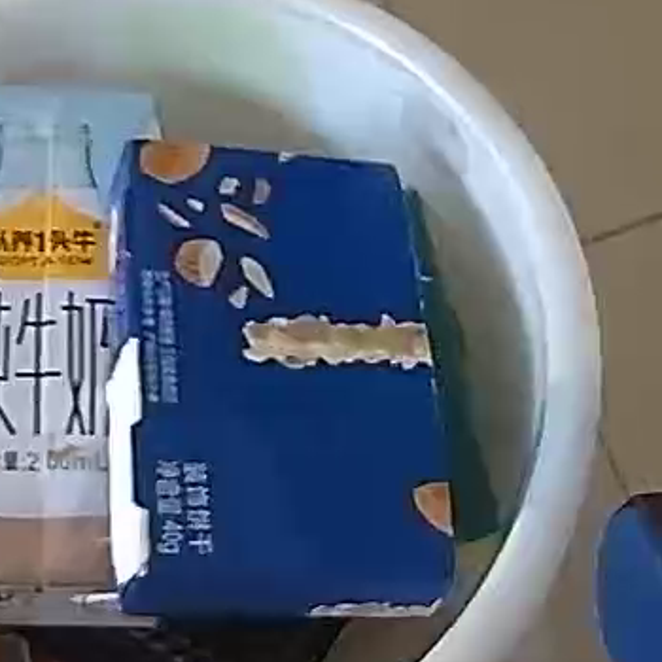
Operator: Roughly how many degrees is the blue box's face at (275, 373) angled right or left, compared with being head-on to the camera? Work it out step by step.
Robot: Normal (right, down, forward): [0.32, -0.47, -0.82]
Result: 19 deg right
